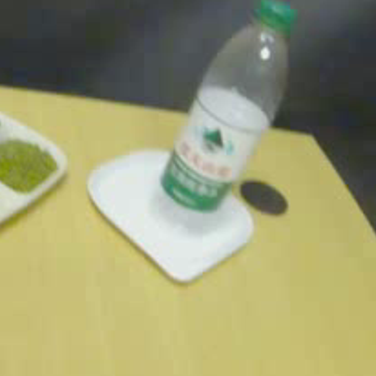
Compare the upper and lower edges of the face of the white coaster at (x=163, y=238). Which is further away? The upper edge
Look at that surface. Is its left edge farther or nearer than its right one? Nearer
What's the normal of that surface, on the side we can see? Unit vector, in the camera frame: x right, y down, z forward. (0.29, -0.76, -0.59)
